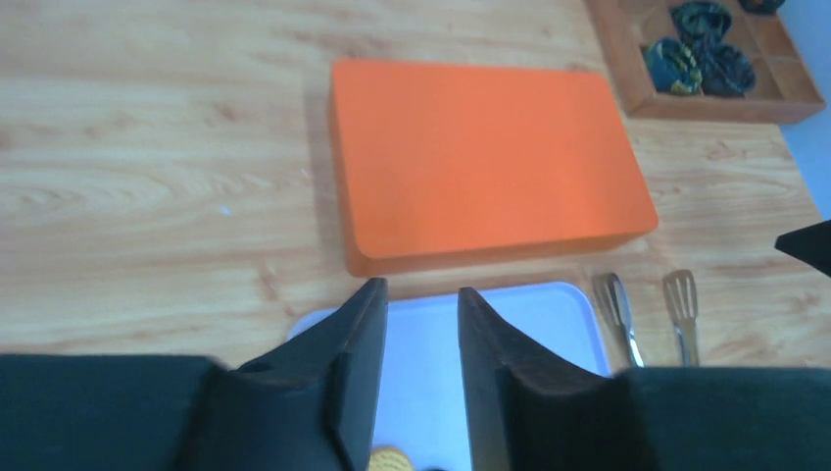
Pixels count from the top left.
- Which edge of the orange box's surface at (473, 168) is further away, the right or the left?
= The right edge.
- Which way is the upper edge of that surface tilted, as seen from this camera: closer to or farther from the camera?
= Farther from the camera.
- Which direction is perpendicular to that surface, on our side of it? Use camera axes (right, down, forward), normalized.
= x=0.26, y=-0.34, z=-0.90
